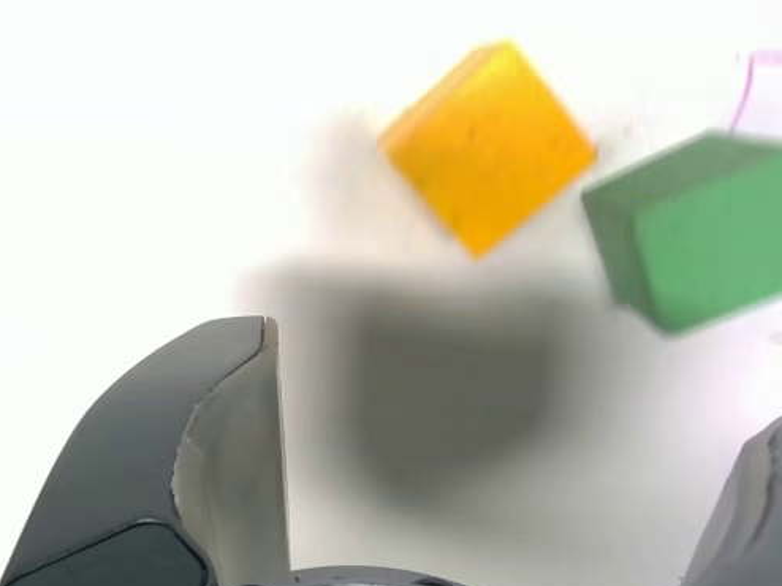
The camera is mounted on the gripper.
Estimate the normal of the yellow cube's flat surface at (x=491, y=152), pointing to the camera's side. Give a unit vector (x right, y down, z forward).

(0.07, 0.26, -0.96)

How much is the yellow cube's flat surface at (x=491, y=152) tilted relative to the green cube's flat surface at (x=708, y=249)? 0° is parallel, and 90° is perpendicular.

3 deg

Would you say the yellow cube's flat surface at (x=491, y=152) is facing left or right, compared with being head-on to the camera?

Right

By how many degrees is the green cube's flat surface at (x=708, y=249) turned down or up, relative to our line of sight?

Down by 17 deg

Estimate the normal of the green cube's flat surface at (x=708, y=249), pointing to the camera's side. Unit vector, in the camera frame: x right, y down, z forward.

(0.03, 0.30, -0.95)

